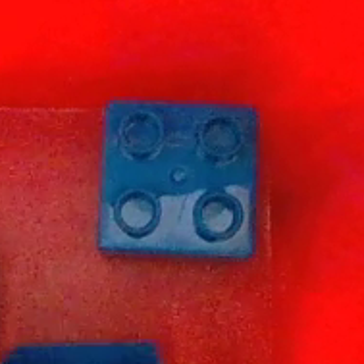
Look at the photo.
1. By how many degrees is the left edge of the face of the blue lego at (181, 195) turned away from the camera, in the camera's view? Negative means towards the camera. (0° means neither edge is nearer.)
0
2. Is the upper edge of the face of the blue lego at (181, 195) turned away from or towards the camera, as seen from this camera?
Away from the camera
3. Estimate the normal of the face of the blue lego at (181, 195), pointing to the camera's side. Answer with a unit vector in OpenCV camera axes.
[0.00, -0.16, -0.99]
